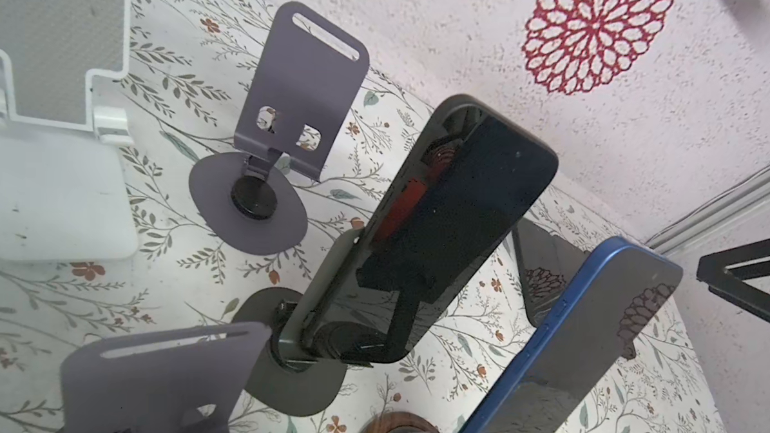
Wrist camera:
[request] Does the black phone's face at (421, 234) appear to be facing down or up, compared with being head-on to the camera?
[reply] down
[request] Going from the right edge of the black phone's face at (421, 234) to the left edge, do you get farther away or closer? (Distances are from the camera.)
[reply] closer
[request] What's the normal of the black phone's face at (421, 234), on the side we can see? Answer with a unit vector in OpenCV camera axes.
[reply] x=0.27, y=0.58, z=-0.77
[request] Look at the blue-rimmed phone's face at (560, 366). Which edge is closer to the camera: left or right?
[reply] left
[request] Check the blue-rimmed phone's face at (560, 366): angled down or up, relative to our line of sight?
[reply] down
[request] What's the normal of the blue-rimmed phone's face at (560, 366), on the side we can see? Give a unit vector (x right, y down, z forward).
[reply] x=0.36, y=0.46, z=-0.81
